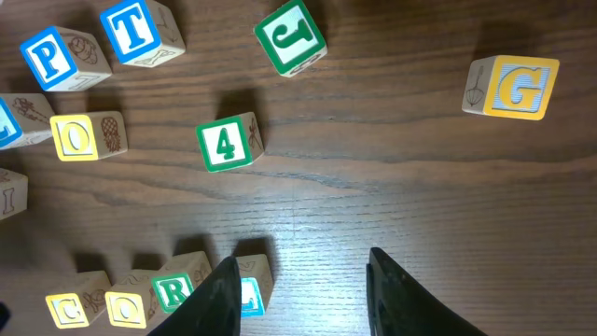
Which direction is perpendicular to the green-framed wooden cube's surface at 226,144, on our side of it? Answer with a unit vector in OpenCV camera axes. (-0.11, 0.24, -0.96)
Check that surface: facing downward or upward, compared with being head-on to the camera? Down.
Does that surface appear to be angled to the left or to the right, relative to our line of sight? Left.
